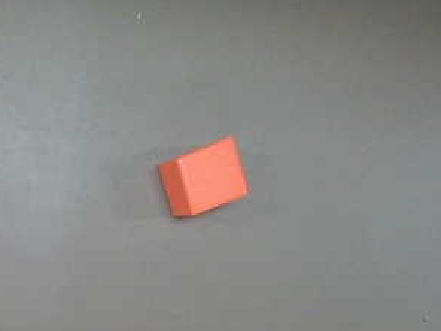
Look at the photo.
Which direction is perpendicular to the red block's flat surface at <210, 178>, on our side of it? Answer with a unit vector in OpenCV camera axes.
[0.46, 0.00, -0.89]
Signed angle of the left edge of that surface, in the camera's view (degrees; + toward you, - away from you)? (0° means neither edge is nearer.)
26
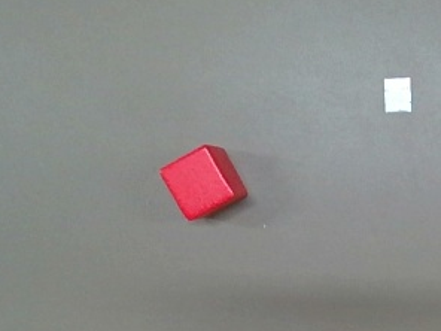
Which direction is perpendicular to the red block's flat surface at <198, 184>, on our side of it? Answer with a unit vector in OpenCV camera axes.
[-0.31, 0.07, -0.95]
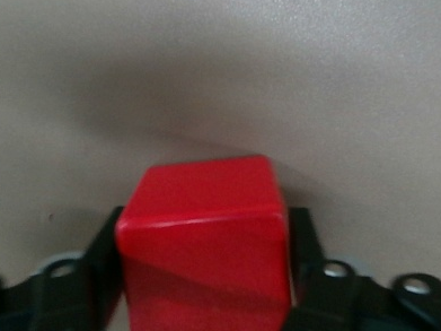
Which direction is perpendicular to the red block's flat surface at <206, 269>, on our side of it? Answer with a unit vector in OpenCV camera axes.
[-0.02, 0.36, -0.93]
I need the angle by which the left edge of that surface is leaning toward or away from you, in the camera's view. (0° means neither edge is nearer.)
away from me by 3 deg
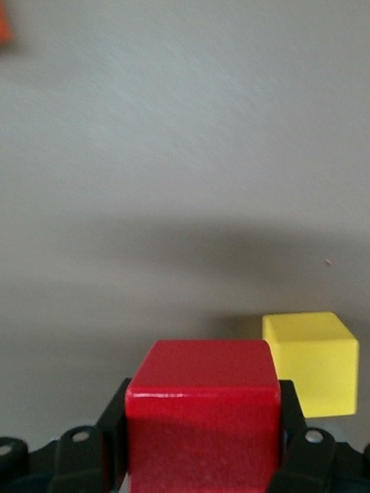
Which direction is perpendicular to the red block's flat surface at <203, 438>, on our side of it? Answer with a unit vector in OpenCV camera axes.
[-0.11, 0.02, -0.99]
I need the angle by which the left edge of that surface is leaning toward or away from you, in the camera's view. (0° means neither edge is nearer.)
away from me by 4 deg
